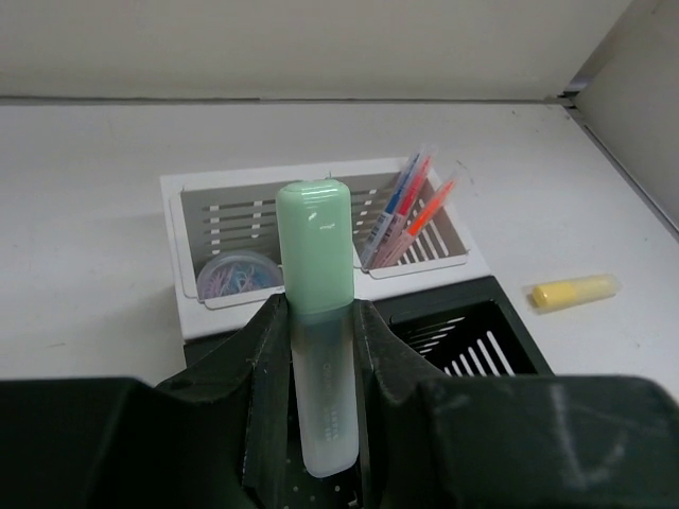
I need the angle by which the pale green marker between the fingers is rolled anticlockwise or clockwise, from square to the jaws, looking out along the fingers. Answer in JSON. {"direction": "none", "degrees": 0}
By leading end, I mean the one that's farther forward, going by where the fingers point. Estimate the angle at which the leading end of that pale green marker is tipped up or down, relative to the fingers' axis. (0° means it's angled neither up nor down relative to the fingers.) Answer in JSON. {"direction": "up", "degrees": 59}
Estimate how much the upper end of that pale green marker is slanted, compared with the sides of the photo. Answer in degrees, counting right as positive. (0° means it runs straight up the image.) -2
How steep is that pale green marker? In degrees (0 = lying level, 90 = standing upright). 51 degrees.
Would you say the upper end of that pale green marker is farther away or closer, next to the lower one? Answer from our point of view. Closer.
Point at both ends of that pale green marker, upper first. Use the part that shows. (317, 180) and (328, 476)
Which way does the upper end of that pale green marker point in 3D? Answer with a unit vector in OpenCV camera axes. x=-0.02, y=-0.95, z=-0.32
